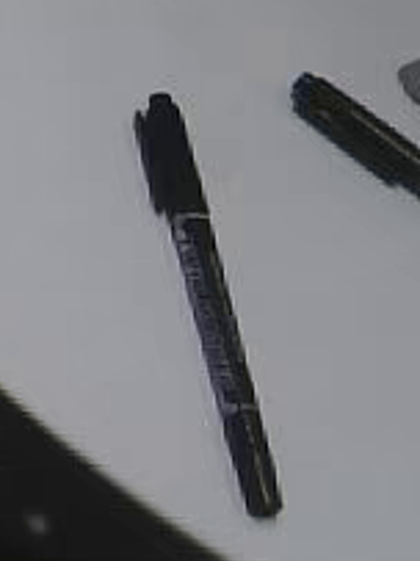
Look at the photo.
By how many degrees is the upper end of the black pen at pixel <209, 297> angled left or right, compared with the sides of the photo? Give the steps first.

Ends: upper <155, 94>; lower <267, 517>
Result: Left by 15 deg.

